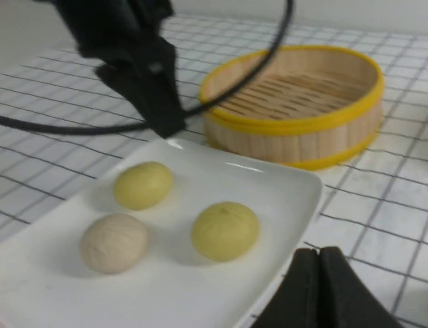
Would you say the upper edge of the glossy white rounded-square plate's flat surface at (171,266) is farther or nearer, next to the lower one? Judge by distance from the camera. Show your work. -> Normal (right, down, forward): (-0.19, -0.80, -0.57)
Result: farther
